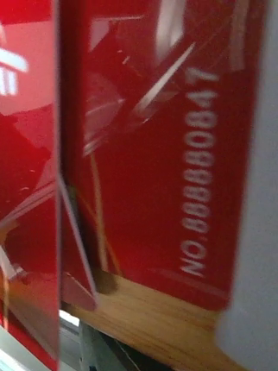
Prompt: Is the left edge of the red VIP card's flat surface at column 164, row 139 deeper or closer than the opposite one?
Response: deeper

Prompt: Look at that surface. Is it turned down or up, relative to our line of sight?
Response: down

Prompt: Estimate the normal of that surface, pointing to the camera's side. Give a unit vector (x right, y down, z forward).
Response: x=-0.37, y=0.44, z=-0.82

